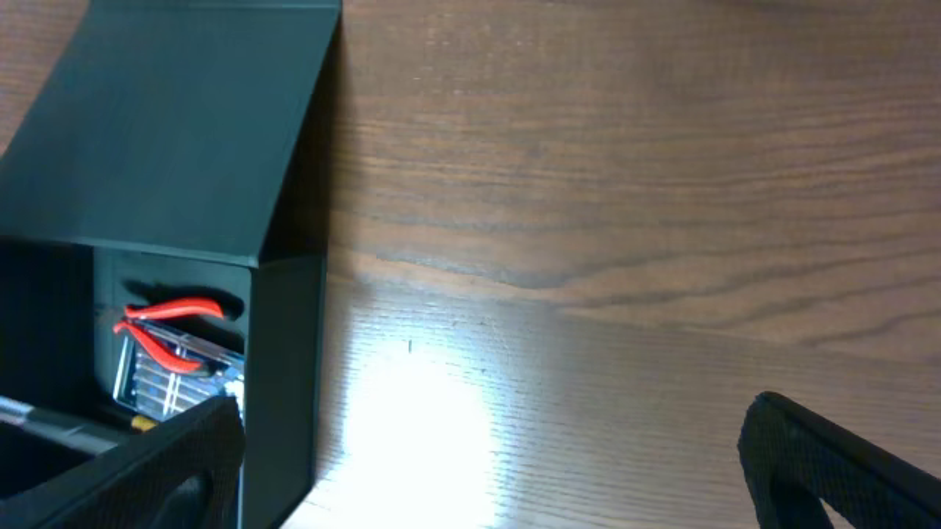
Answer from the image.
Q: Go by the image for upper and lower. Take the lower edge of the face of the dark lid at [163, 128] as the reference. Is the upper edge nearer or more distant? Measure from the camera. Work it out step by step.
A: Normal (right, down, forward): x=-0.11, y=-0.35, z=-0.93
Result: More distant
